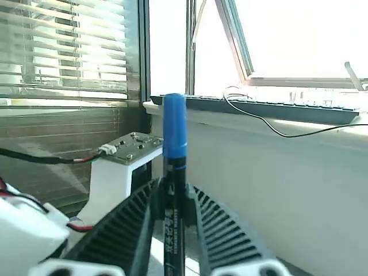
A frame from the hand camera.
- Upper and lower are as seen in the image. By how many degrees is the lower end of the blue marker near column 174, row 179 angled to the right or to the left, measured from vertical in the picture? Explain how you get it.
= Ends: lower column 174, row 275; upper column 175, row 93
Result: 0°.
